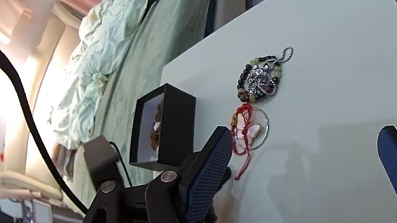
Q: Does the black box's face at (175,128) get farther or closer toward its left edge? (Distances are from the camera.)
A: Closer.
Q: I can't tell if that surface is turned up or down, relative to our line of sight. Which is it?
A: Up.
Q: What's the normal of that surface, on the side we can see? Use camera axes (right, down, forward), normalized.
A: (0.64, -0.23, -0.73)
